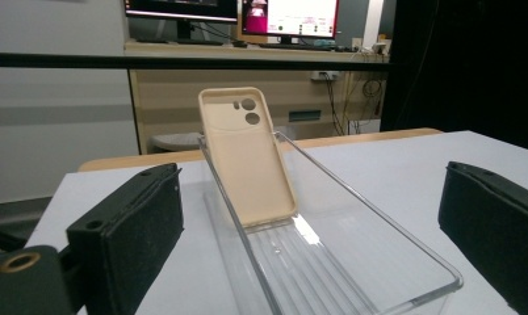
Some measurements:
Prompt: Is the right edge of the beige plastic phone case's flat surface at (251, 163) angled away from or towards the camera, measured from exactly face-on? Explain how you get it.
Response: Normal (right, down, forward): [0.18, -0.45, -0.87]
Result: Away

